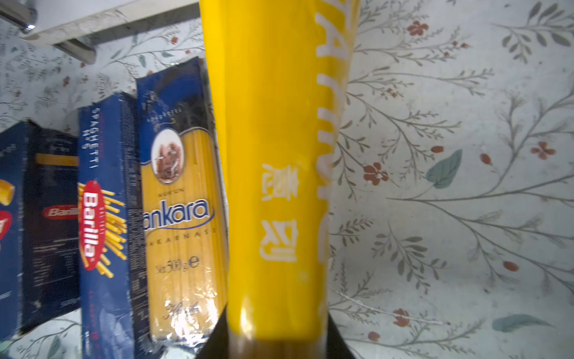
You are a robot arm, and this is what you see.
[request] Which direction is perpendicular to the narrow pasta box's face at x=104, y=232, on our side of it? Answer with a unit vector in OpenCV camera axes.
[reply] x=0.02, y=-0.20, z=-0.98
